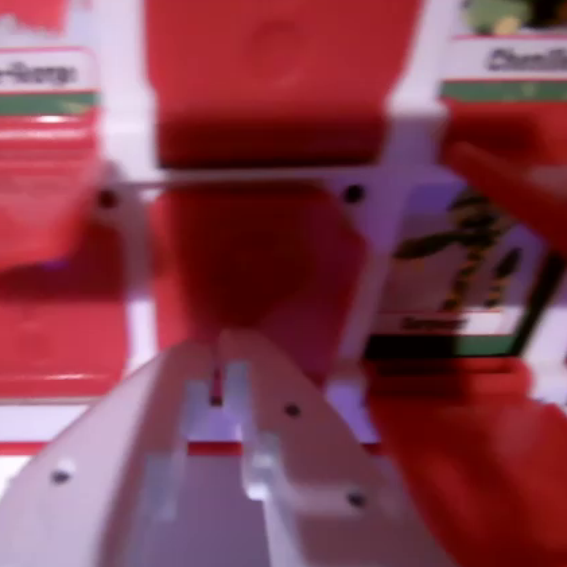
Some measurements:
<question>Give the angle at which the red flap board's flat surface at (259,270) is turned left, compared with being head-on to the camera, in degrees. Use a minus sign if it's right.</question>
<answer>-6</answer>
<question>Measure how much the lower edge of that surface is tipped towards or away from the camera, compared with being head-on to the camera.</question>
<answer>Away by 32 deg.</answer>
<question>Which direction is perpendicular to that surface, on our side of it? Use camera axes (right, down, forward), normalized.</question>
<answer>(0.13, 0.55, -0.83)</answer>
